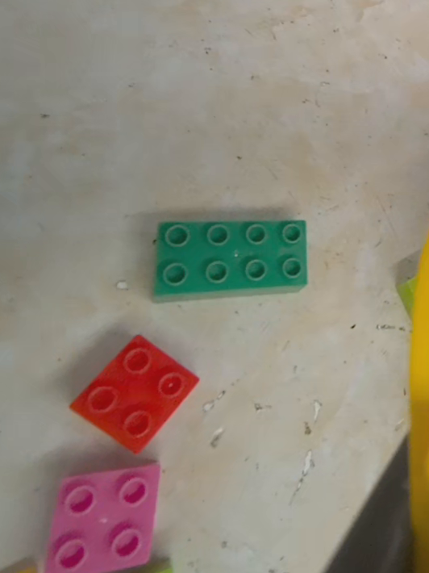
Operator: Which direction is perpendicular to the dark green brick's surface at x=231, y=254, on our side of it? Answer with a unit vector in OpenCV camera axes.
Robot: x=0.07, y=-0.17, z=-0.98
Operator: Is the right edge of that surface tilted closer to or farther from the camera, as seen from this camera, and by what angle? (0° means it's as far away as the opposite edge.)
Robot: 5 degrees farther from the camera
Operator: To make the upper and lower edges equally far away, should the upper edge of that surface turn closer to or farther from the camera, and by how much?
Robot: Turn it 12 degrees closer to the camera
